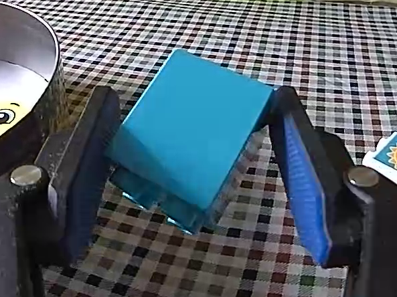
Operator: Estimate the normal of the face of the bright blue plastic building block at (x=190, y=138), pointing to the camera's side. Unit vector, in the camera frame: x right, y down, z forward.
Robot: x=-0.06, y=-0.33, z=-0.94
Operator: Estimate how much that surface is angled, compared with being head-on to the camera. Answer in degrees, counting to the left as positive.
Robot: 5
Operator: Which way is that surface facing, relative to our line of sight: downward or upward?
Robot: Up.
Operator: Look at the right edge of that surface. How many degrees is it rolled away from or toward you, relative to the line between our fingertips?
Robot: Toward by 5°.
